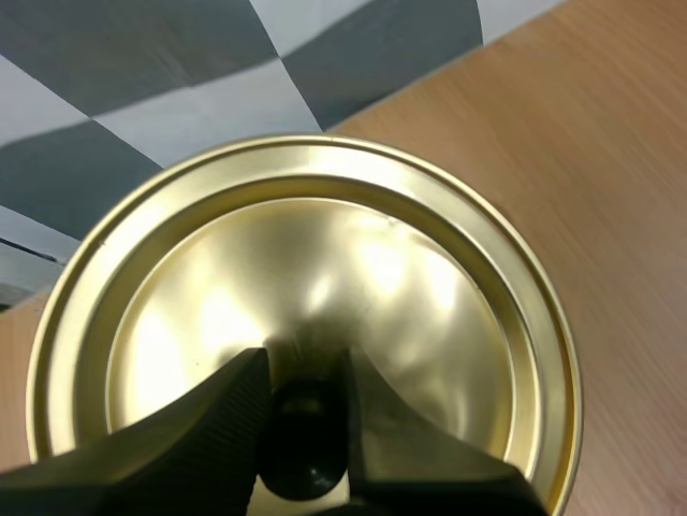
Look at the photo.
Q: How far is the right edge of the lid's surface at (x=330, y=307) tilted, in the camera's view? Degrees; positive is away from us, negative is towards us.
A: -2
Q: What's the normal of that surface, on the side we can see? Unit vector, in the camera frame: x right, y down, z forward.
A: x=0.00, y=-0.09, z=-1.00
